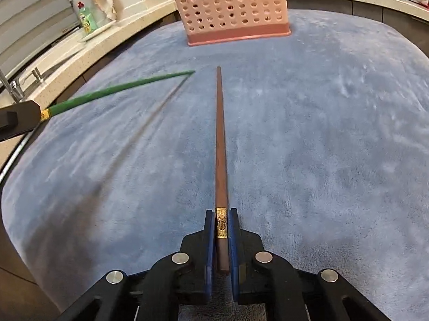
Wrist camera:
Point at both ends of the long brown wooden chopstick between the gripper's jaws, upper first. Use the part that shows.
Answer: column 219, row 66 and column 223, row 273
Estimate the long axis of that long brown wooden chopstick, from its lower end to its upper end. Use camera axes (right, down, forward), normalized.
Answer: [0.01, -0.75, 0.66]
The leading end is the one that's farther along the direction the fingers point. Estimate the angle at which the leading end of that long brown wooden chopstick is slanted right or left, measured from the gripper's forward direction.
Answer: 1 degree left
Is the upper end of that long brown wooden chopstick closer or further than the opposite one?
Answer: Further
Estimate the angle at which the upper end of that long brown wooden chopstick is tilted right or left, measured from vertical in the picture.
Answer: 1 degree left
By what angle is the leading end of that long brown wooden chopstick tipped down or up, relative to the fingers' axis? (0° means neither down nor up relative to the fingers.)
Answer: 35 degrees up
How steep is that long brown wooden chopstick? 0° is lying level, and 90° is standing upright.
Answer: 2 degrees
